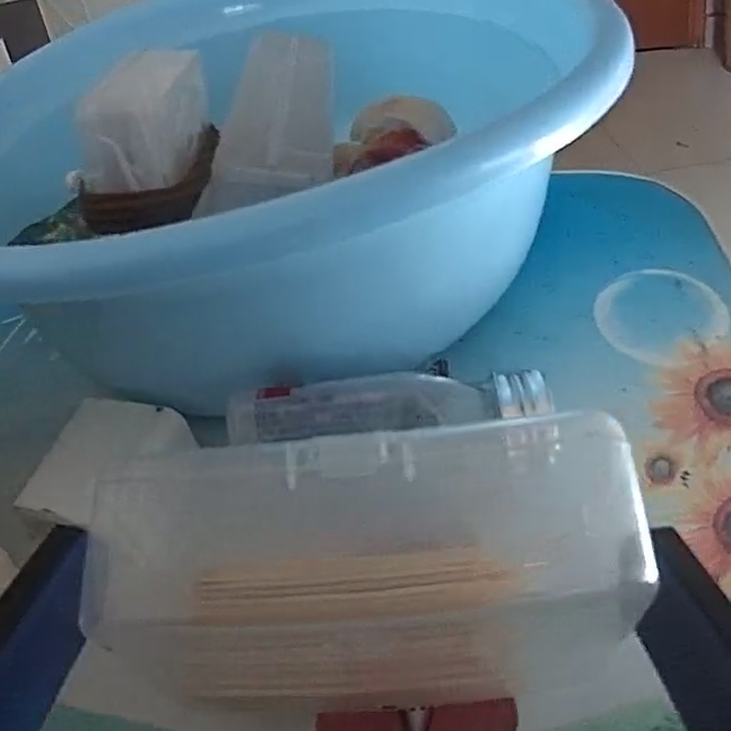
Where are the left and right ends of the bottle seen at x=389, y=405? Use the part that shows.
x=227, y=415 and x=552, y=393

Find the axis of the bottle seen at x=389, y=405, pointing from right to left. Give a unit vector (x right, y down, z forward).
x=-1.00, y=0.07, z=0.03

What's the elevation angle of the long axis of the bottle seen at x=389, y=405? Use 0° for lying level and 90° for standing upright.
5 deg

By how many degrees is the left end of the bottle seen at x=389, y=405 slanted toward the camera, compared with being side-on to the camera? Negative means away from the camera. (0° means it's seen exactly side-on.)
0

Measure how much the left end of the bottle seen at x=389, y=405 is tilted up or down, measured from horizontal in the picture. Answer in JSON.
{"direction": "down", "degrees": 4}

